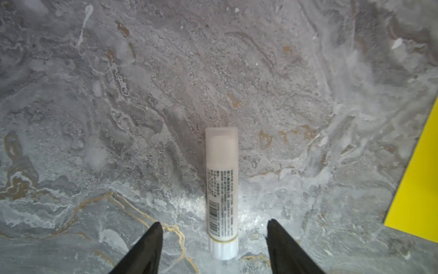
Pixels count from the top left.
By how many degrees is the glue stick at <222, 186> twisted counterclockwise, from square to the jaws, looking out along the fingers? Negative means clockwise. 1
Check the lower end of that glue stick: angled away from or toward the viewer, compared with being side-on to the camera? Away
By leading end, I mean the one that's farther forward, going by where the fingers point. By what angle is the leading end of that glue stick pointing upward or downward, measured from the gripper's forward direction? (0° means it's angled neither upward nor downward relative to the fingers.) Up by 70°
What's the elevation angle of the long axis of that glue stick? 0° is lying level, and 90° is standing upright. 1°
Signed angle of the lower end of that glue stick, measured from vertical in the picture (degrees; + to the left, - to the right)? -1
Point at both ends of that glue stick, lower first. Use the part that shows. <223, 260> and <221, 127>
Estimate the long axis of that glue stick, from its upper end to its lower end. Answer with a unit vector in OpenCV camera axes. x=0.02, y=1.00, z=0.09
